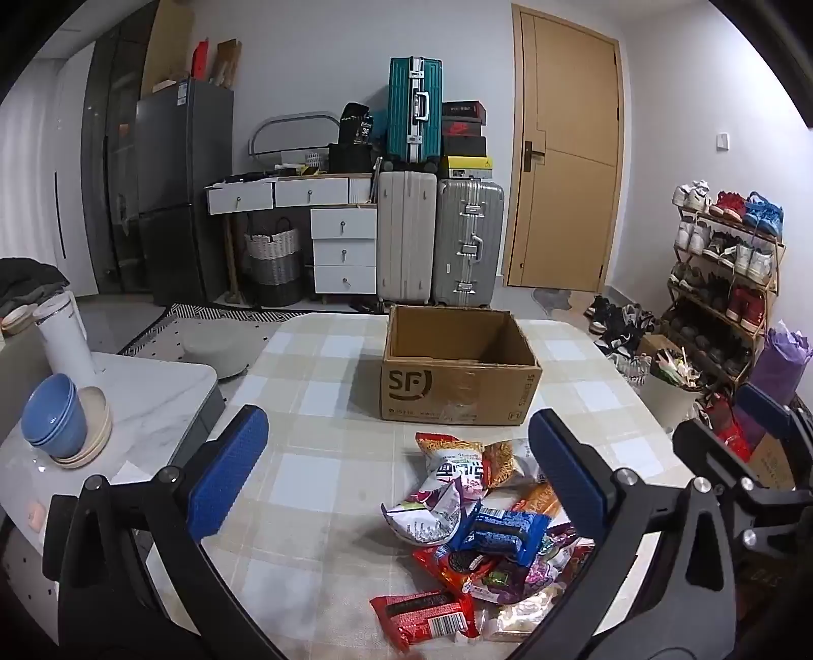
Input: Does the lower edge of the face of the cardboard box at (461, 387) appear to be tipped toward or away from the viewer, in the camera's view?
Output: away from the viewer
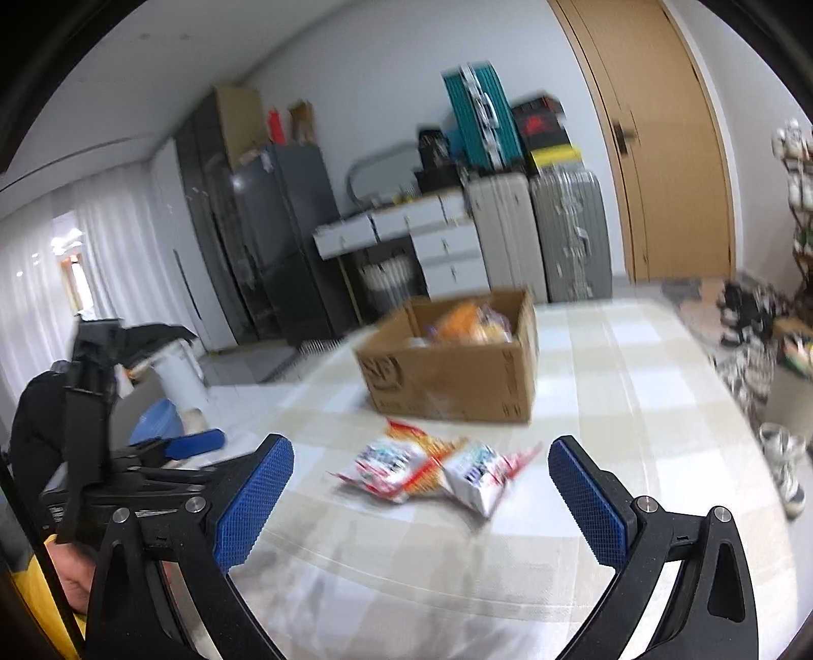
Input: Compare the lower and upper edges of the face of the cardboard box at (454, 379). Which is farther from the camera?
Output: the lower edge
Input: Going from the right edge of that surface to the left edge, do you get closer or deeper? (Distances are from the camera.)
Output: deeper
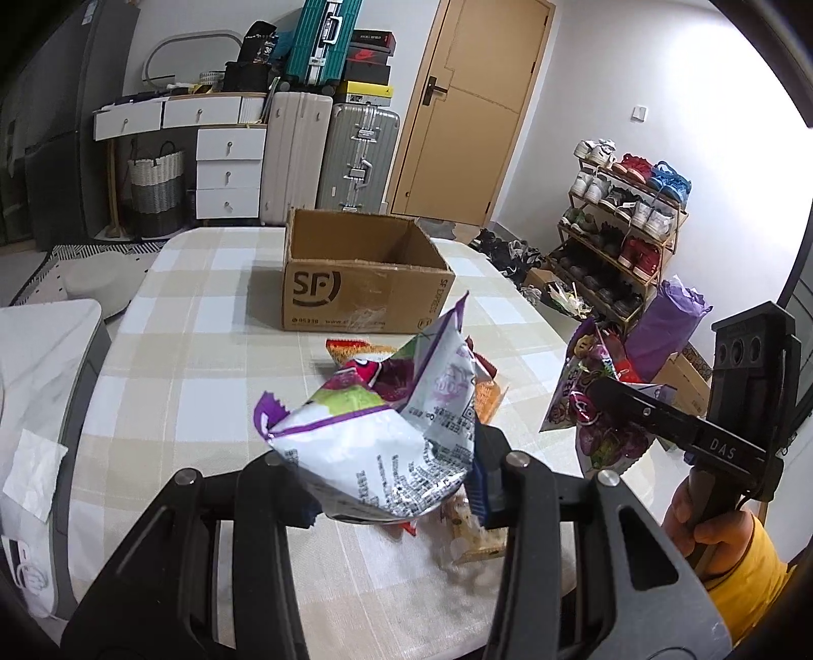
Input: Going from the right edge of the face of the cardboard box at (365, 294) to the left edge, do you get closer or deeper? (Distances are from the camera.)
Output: closer
